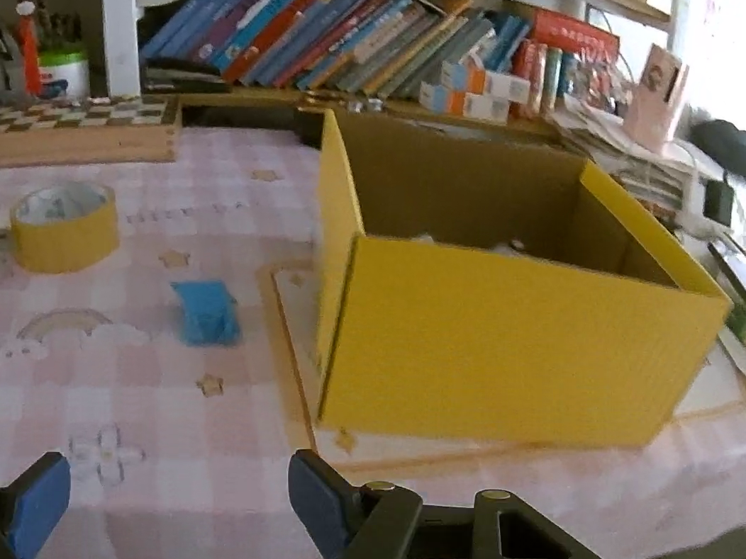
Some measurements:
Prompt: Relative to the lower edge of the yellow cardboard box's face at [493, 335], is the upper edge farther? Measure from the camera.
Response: No

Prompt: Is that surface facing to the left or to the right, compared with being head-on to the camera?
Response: To the right

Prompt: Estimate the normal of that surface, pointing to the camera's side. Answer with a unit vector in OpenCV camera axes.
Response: x=0.10, y=0.54, z=-0.83

